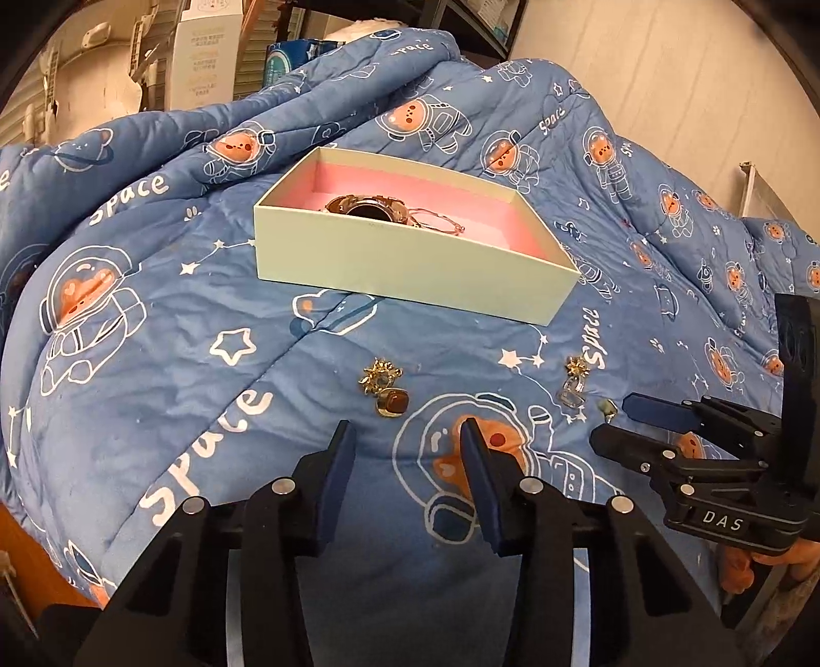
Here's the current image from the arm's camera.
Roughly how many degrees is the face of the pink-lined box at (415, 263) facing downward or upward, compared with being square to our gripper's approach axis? 32° down
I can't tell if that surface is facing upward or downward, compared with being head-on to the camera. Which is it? down
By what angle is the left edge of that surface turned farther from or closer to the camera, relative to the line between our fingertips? 1° closer
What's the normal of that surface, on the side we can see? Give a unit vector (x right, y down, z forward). x=0.02, y=0.71, z=-0.70
